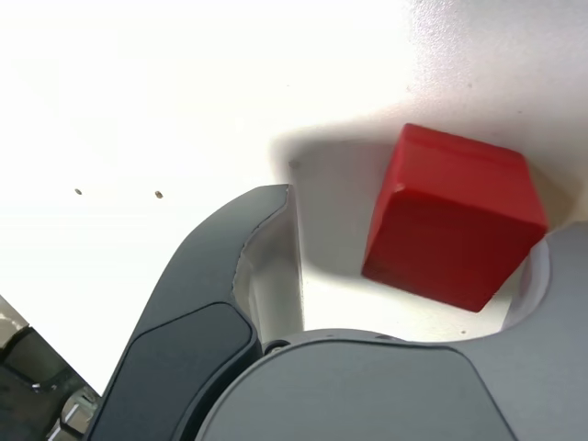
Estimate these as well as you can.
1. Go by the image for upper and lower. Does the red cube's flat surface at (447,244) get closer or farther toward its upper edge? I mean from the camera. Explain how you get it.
Normal (right, down, forward): x=-0.31, y=0.60, z=-0.74
Result: Closer.
